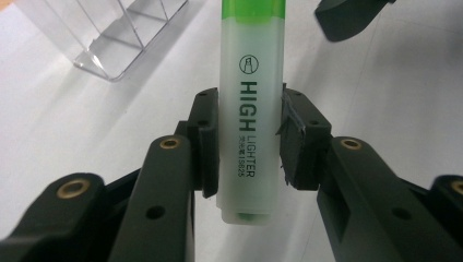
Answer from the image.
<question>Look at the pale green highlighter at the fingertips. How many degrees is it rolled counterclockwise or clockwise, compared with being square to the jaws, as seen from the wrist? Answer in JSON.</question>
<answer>{"direction": "CW", "degrees": 2}</answer>
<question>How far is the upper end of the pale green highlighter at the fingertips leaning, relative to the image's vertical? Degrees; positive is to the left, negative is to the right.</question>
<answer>-2</answer>
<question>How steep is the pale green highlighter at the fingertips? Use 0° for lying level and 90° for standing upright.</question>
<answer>35°</answer>
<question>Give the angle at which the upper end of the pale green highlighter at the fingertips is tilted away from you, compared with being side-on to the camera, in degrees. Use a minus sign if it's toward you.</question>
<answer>-5</answer>
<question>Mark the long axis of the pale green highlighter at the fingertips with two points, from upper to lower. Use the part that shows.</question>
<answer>x=256, y=0 and x=247, y=224</answer>
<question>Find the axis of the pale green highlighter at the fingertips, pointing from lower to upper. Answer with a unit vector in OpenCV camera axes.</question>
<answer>[0.03, -0.99, -0.14]</answer>
